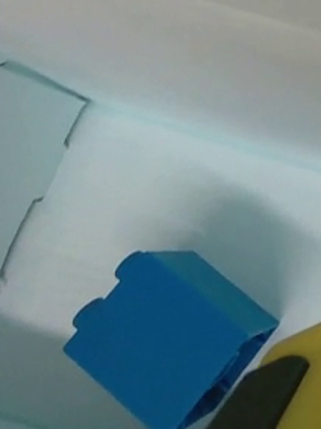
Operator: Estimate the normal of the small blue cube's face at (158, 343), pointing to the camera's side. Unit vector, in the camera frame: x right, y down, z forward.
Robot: (-0.44, -0.05, -0.90)
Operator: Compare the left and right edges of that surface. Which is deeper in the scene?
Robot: left
